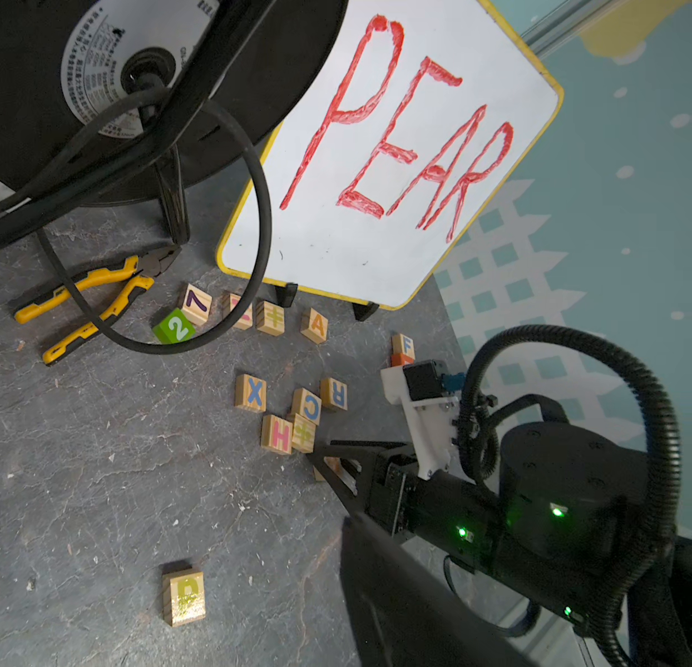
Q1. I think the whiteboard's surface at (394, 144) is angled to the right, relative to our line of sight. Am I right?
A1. Yes

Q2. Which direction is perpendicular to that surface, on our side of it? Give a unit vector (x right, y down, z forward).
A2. x=0.61, y=0.62, z=-0.49

